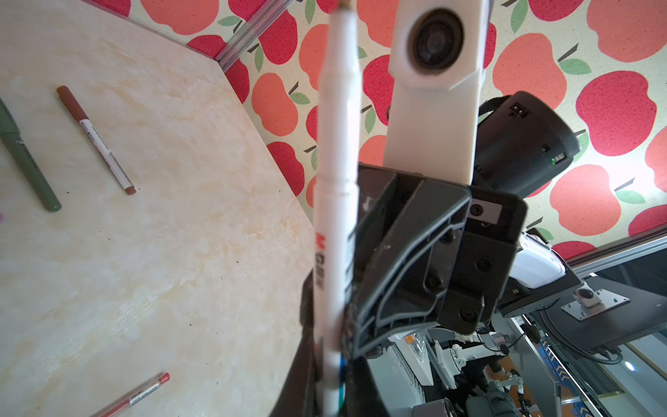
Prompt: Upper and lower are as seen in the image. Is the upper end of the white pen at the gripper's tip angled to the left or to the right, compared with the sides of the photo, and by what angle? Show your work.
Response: Ends: upper column 345, row 0; lower column 324, row 416
Result: 3° right

